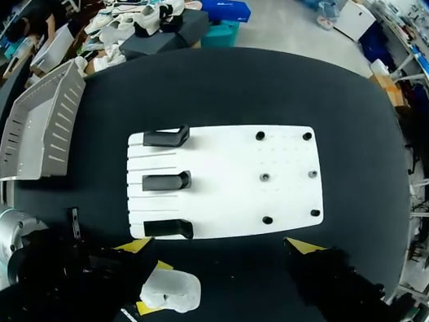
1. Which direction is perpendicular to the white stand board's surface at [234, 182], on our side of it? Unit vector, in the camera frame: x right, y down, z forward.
x=0.00, y=-0.19, z=-0.98
